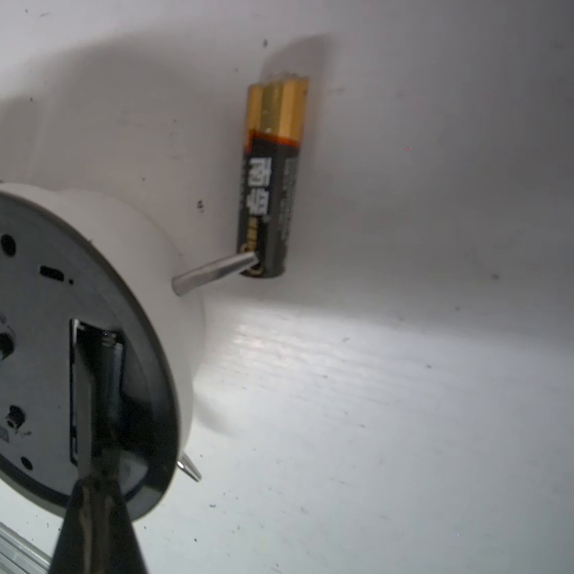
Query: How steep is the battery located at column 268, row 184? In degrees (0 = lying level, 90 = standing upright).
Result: 2°
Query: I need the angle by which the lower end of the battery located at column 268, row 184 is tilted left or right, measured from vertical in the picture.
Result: left by 4°
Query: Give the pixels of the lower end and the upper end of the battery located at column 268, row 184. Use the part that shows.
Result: column 262, row 277 and column 275, row 77
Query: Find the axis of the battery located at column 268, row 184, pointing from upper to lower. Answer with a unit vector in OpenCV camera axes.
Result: [-0.07, 0.94, 0.32]
